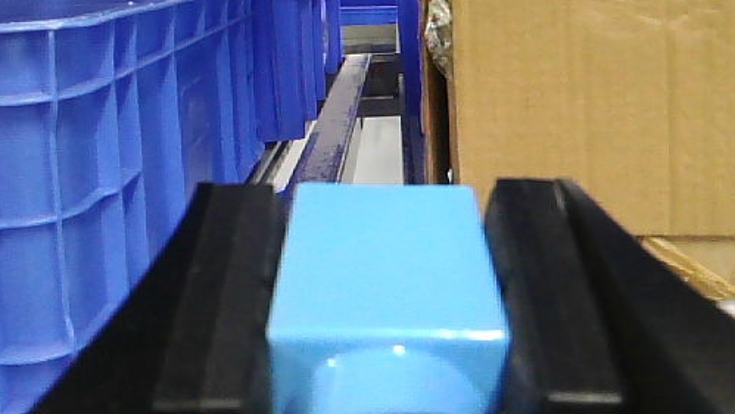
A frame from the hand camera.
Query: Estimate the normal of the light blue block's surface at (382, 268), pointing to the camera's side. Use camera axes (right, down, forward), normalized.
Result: [0.05, -0.83, -0.56]
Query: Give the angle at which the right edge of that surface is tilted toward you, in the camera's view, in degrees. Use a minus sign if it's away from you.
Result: -5
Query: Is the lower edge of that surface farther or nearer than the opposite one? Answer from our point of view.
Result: nearer
